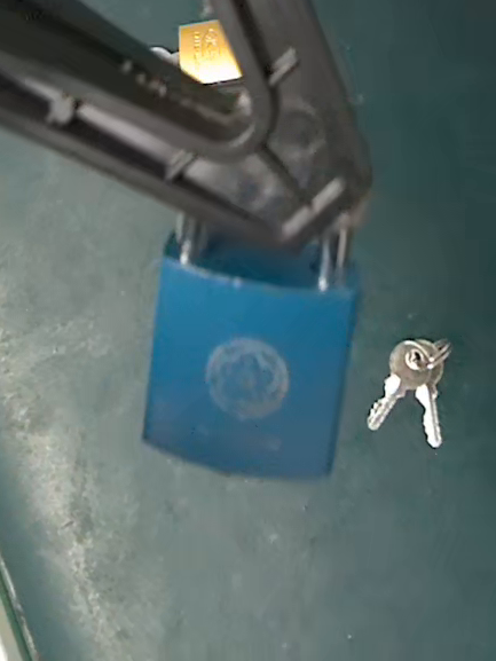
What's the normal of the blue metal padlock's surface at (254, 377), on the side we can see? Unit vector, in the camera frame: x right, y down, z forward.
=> [-0.08, 0.52, -0.85]
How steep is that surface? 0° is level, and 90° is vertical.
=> 30 degrees
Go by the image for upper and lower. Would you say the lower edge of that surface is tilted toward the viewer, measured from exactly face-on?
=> no
